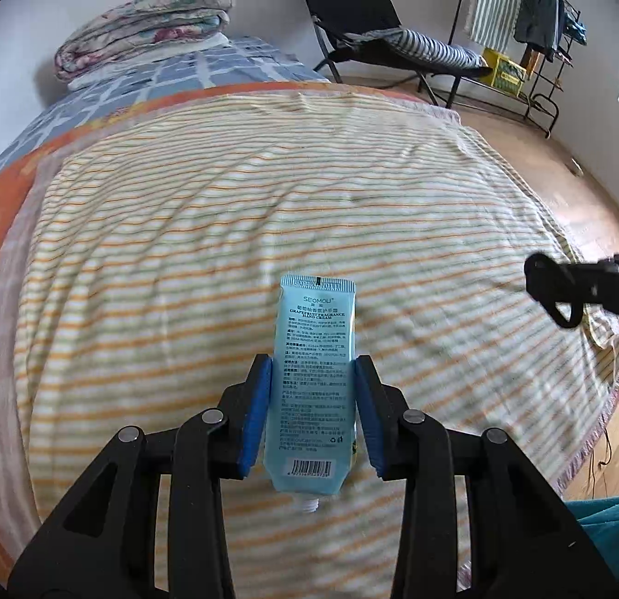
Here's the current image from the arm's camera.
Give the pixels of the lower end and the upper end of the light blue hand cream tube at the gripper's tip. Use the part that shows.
309,497 and 316,274
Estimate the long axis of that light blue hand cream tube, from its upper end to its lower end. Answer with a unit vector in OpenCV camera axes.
(-0.04, 0.88, -0.48)
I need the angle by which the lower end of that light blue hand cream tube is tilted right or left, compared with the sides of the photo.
Left by 2 deg.
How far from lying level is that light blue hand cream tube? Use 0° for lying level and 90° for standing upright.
1 deg.
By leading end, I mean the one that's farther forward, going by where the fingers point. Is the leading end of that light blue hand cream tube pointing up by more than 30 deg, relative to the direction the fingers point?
Yes.
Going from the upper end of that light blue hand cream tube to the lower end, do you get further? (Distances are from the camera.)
No.
